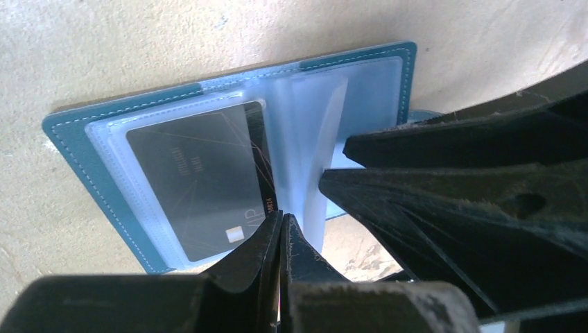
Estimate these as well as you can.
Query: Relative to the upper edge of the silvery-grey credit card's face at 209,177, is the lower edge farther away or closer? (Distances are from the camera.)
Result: farther away
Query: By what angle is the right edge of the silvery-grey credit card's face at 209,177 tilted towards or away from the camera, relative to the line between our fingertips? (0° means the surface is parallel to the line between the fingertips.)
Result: away from the camera by 17°
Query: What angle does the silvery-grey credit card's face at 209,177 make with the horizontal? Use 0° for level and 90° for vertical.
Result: 3°
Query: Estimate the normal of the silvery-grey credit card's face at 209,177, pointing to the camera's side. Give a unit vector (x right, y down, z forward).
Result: (0.28, 0.53, -0.80)
